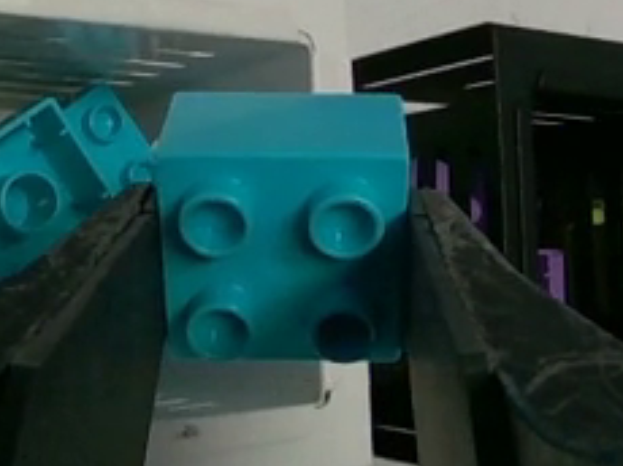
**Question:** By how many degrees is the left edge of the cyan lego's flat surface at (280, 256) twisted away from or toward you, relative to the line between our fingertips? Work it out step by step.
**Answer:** Normal (right, down, forward): (-0.01, 0.43, -0.90)
Line between the fingertips: (1.00, 0.00, -0.02)
Result: 0 deg

